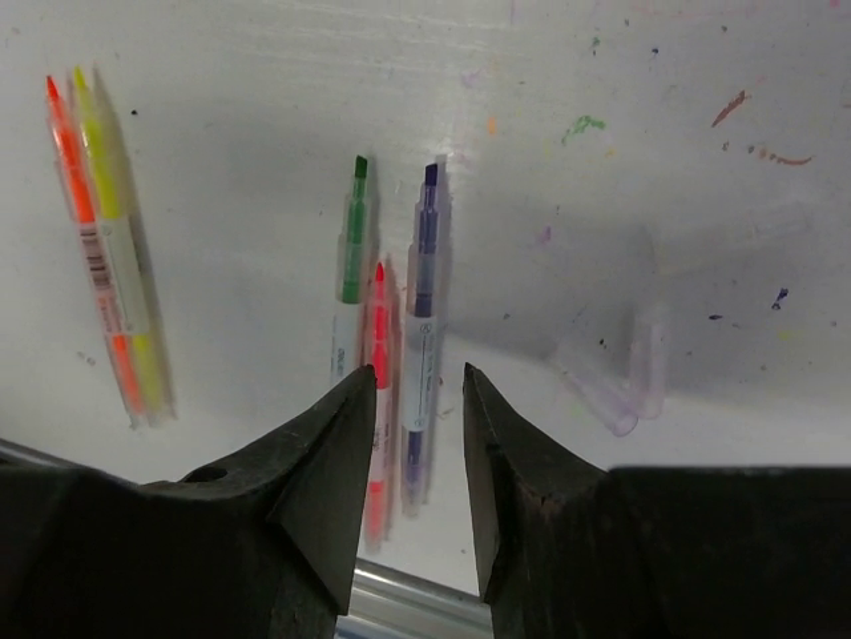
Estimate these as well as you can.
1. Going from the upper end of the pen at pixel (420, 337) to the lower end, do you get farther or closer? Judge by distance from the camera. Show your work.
Ends: lower (411, 515); upper (428, 164)
Axis, upper to lower (right, down, forward): x=-0.05, y=0.83, z=0.55
Result: farther
